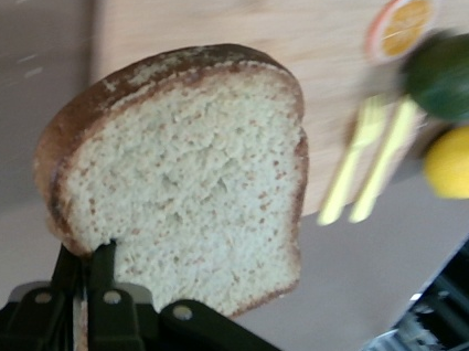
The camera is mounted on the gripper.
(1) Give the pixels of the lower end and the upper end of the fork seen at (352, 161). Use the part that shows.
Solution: (323, 226) and (380, 94)
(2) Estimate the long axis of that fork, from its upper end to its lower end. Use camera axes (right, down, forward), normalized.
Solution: [-0.14, 0.68, 0.72]
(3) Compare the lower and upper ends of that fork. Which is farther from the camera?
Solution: Lower.
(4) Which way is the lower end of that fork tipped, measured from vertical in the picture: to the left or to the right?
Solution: Left.
